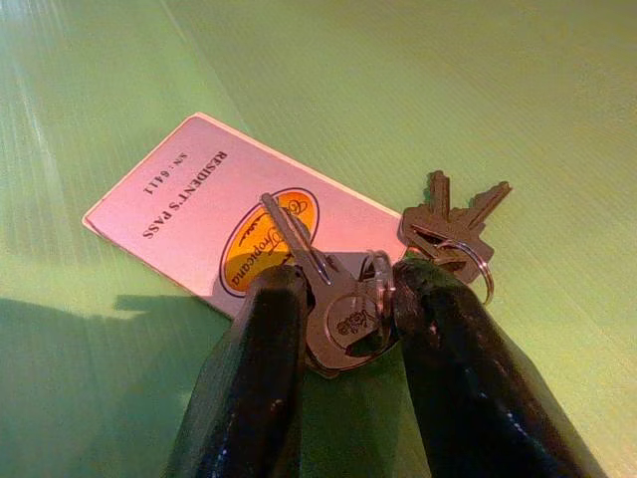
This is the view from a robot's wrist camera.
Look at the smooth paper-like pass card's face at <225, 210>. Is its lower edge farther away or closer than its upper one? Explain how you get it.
Normal (right, down, forward): (0.01, -0.52, -0.86)
Result: Closer.
